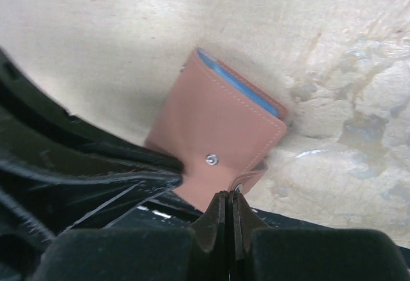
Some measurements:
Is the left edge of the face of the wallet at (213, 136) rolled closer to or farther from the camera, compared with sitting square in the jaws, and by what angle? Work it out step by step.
Normal (right, down, forward): x=-0.42, y=0.34, z=-0.84
Line between the fingertips: x=0.99, y=0.00, z=-0.11
Result: 19° farther
